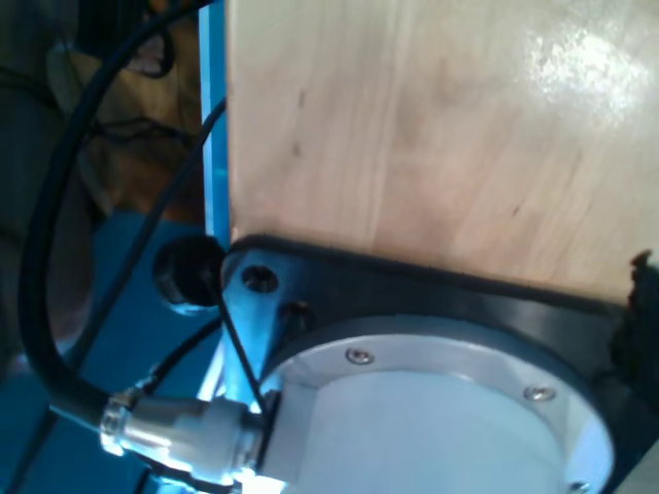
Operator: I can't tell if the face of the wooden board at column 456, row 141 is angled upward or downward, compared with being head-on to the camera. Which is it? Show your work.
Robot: Normal (right, down, forward): (-0.18, 0.64, -0.75)
Result: Down
